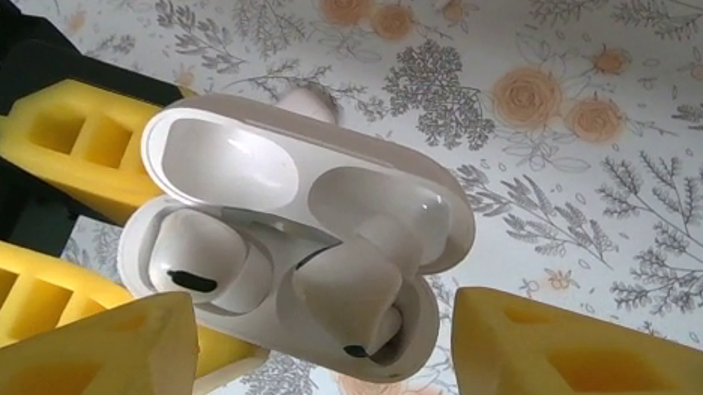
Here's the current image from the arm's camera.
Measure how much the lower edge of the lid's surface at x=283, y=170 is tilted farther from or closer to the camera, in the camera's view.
36 degrees farther

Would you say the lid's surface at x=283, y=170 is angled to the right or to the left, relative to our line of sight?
Left

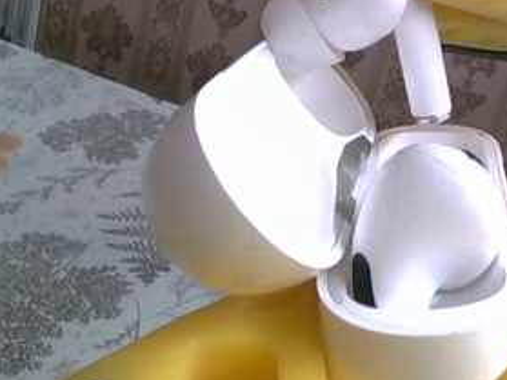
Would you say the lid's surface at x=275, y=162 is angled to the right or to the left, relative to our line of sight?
Right

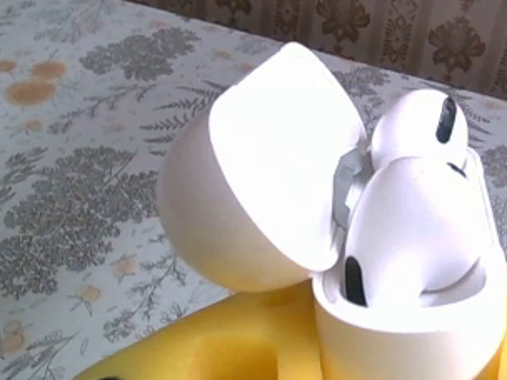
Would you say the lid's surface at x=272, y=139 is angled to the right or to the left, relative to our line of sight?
Right

